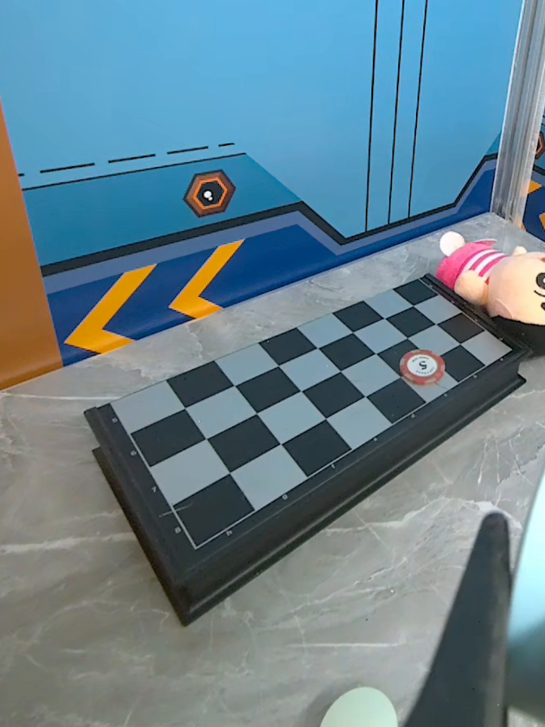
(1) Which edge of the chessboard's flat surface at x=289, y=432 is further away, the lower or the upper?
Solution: the upper edge
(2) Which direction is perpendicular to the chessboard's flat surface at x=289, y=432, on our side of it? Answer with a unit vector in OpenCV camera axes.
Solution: x=-0.05, y=-0.75, z=-0.65
